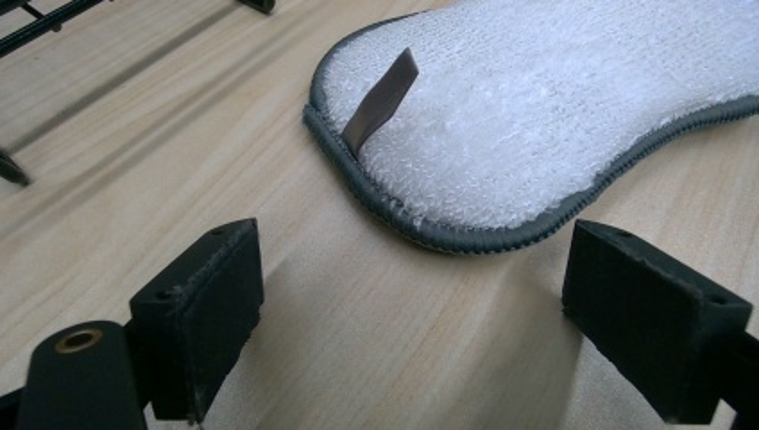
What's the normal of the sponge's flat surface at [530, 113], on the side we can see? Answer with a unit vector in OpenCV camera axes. [-0.04, -0.47, -0.88]
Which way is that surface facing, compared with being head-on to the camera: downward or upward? Upward.
